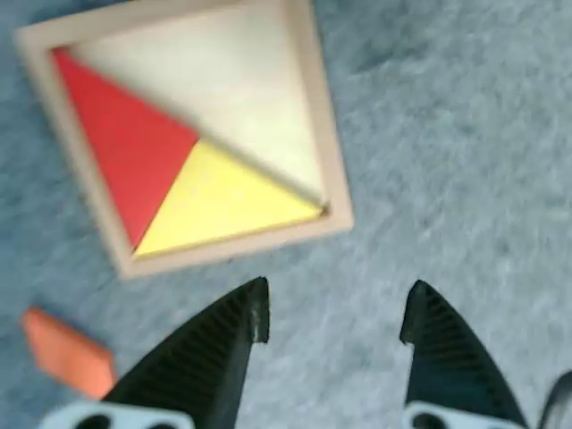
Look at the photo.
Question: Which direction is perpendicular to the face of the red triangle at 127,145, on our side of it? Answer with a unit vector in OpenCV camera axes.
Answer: x=0.06, y=0.31, z=-0.95

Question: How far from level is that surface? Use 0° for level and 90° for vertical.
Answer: 1 degree

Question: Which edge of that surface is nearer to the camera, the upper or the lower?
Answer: The upper edge

